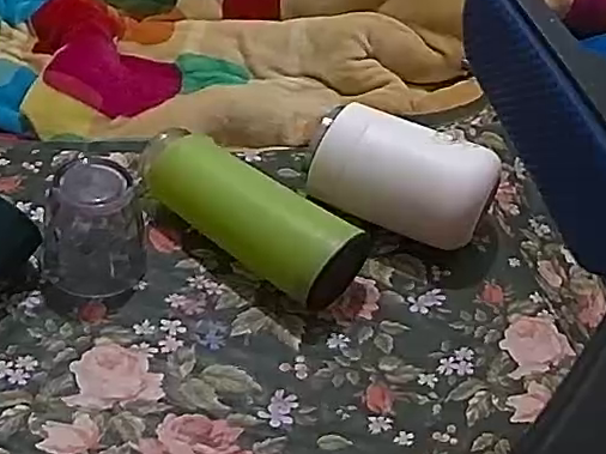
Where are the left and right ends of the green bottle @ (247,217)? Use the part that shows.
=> (150,145) and (347,285)
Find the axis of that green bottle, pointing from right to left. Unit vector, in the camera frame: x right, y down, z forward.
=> x=-0.75, y=-0.54, z=0.38
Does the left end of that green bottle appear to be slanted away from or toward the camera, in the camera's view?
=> Away from the camera
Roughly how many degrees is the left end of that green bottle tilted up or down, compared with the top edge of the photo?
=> Up by 35°
